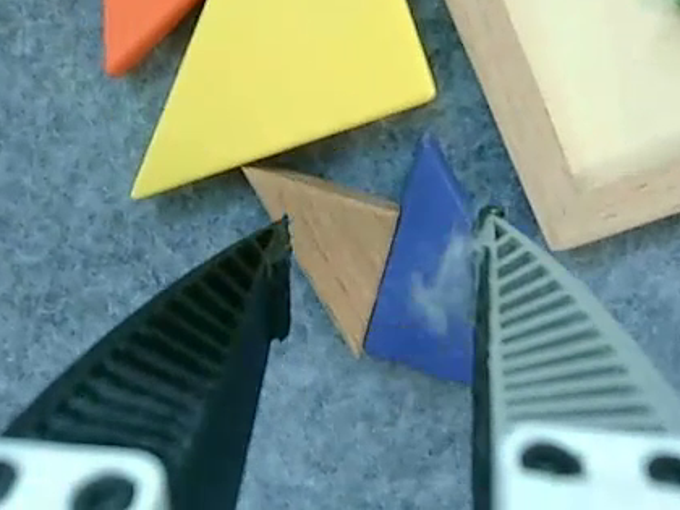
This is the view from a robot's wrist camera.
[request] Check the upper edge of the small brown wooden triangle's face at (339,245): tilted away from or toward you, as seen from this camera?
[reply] Toward.
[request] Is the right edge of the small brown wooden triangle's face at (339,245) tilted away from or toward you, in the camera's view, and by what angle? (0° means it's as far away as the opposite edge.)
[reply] Toward by 11°.
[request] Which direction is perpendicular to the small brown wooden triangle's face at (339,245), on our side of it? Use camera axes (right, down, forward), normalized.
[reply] x=-0.18, y=0.34, z=-0.92
